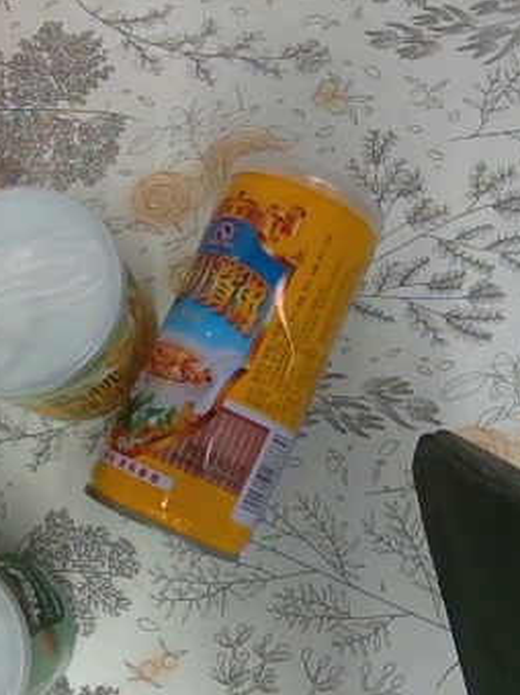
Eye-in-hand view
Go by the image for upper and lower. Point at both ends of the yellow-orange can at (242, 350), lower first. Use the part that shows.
(163, 531) and (322, 167)
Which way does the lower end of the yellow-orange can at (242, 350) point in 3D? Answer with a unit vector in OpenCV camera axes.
[-0.39, 0.90, -0.16]
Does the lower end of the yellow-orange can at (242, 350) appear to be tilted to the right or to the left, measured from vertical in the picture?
left
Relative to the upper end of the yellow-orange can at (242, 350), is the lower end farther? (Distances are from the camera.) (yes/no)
no
